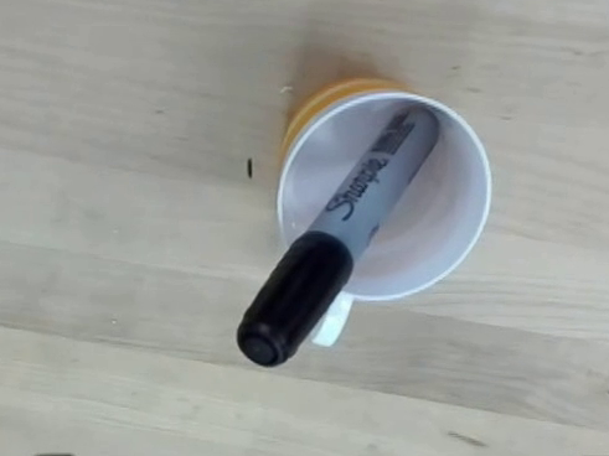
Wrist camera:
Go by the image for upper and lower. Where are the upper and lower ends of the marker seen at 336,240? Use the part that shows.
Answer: 428,109 and 252,361
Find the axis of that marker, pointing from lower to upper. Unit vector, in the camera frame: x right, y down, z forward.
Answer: [0.42, -0.58, 0.70]
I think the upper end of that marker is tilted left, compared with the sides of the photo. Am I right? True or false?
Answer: False
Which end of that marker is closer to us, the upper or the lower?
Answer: Lower
